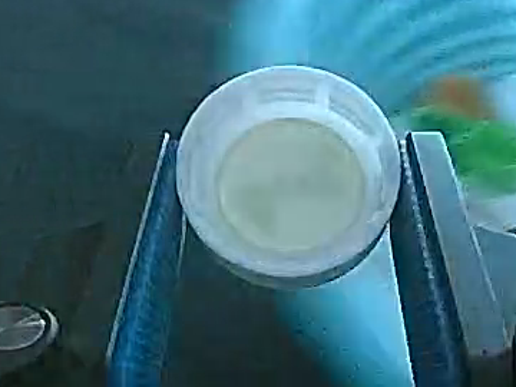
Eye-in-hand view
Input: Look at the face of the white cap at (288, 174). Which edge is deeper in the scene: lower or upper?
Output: Upper.
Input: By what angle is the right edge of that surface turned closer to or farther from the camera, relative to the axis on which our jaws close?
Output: Closer by 7°.
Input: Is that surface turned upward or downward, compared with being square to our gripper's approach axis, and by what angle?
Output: Up by 45°.
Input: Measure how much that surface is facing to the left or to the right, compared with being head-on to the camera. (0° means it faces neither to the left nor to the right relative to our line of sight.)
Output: Left by 6°.
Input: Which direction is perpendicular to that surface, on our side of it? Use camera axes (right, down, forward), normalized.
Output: (-0.13, -0.22, -0.97)
